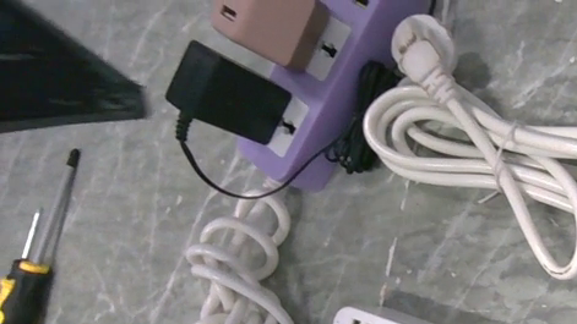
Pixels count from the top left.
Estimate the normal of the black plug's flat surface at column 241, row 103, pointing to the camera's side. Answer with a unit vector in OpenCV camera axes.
[0.42, 0.32, -0.85]
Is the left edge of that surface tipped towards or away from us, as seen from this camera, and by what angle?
22° towards
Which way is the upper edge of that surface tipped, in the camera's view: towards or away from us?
Towards
